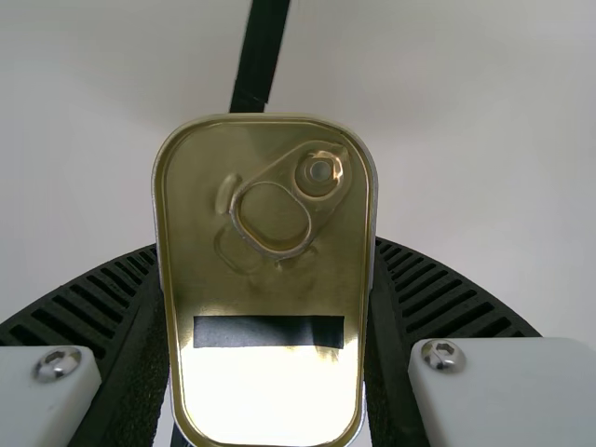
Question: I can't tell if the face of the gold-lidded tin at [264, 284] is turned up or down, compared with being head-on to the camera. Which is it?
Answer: down

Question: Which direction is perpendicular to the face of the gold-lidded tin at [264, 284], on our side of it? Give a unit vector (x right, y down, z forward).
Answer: [0.02, 0.14, -0.99]

